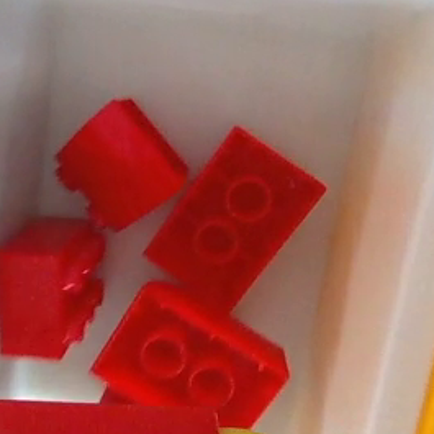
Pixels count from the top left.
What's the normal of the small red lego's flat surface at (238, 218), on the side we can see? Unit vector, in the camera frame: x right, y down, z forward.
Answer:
[0.01, 0.17, -0.98]
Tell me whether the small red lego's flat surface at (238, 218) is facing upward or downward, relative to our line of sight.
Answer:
Downward.
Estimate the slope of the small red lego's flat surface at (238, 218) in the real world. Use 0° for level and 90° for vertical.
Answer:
4°.
